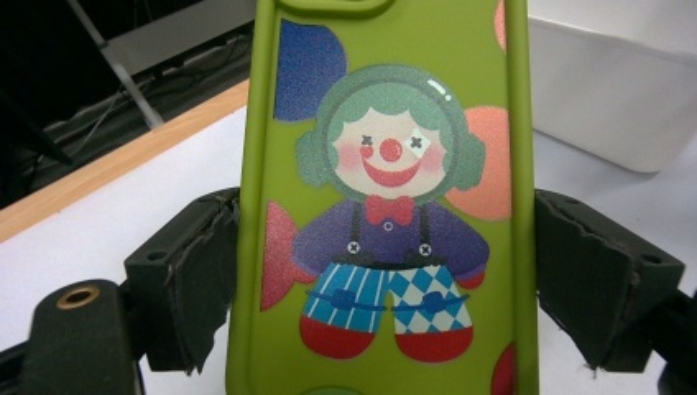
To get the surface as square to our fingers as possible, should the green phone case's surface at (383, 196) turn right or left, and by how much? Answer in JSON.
{"turn": "right", "degrees": 1}
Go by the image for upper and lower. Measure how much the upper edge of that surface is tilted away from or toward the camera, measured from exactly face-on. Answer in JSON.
{"direction": "away", "degrees": 8}
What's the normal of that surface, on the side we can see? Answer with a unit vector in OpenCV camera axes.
[-0.02, -0.13, -0.99]
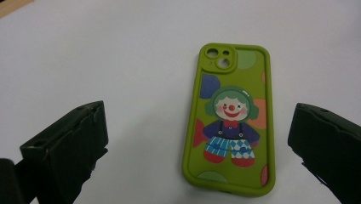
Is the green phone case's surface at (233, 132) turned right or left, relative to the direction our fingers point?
left
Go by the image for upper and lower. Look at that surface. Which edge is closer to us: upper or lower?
the lower edge
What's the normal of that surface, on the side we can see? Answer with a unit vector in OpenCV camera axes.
[-0.11, -0.44, -0.89]
